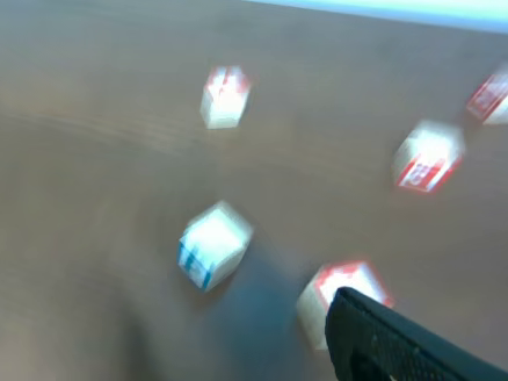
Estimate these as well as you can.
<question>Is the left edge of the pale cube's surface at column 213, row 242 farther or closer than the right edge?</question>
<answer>Closer.</answer>
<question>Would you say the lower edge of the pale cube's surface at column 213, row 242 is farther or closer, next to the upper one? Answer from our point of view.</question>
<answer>Closer.</answer>
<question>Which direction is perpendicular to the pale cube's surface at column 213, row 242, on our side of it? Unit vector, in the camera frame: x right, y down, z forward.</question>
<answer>x=0.23, y=-0.61, z=-0.75</answer>
